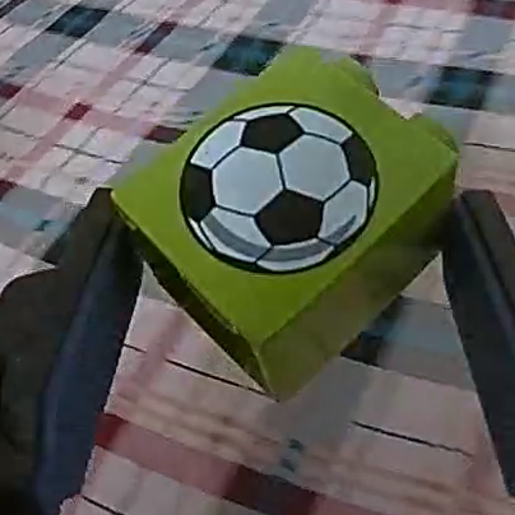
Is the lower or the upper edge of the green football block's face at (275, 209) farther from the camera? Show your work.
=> Normal (right, down, forward): (-0.09, -0.39, -0.92)
Result: Upper
